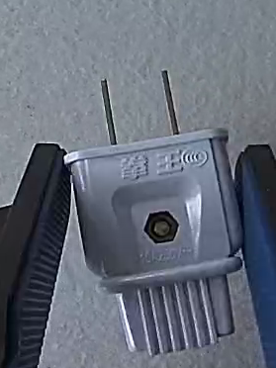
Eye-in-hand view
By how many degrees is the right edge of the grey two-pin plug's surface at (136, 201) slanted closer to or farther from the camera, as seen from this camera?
4° closer.
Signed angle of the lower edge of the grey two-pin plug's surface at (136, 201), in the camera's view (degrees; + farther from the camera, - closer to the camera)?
3
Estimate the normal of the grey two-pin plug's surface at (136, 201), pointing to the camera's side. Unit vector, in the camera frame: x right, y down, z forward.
x=-0.06, y=0.02, z=-1.00
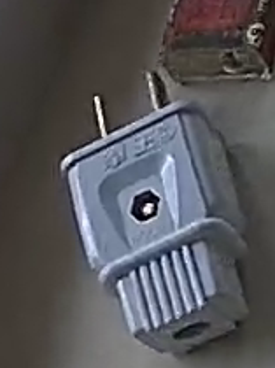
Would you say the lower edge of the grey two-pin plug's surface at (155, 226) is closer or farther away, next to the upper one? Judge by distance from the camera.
Closer.
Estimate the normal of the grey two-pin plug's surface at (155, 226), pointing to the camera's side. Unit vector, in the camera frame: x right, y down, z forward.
x=-0.42, y=-0.35, z=-0.84
